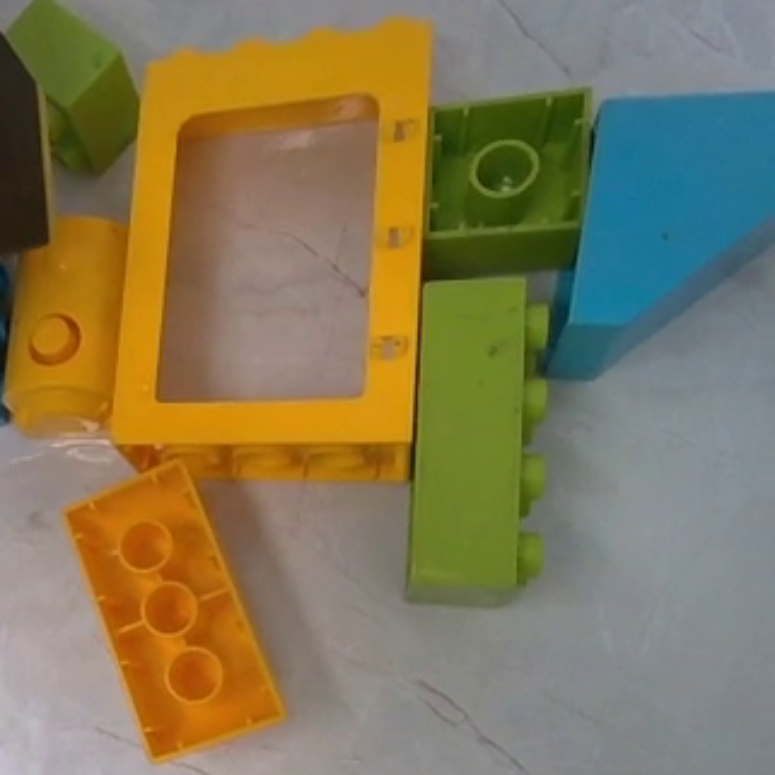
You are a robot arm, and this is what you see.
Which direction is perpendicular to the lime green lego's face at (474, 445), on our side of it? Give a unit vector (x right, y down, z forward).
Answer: (0.00, -0.32, -0.95)
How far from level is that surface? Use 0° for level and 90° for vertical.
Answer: 1°.
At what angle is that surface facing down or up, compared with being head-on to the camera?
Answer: 15° up.
